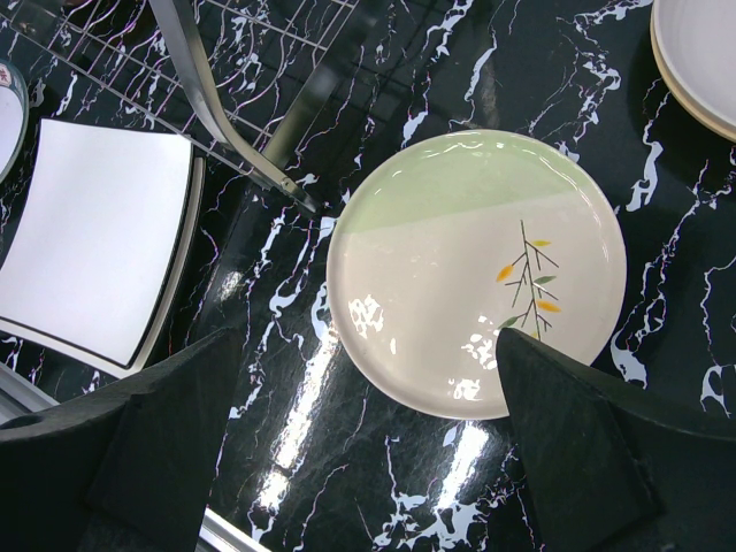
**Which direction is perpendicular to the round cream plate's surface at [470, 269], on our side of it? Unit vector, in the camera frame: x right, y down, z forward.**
x=-0.34, y=-0.19, z=-0.92

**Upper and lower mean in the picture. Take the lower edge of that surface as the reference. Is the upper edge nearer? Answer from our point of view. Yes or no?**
No.

